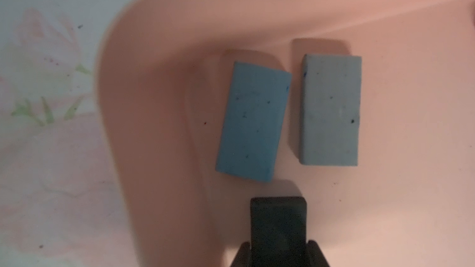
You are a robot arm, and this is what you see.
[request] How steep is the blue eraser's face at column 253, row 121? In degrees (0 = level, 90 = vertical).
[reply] 2°
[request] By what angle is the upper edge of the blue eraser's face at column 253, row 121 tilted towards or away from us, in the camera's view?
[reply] Towards us by 1°
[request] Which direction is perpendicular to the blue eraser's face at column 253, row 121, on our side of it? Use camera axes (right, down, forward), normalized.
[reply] (-0.14, 0.07, -0.99)
